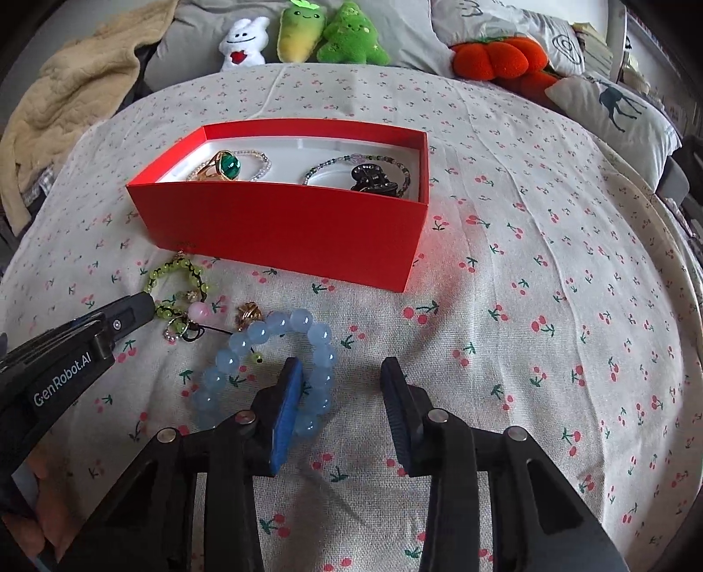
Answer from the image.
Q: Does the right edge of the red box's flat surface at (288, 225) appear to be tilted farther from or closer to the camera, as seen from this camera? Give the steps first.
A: Normal (right, down, forward): (-0.22, 0.76, -0.62)
Result: closer to the camera
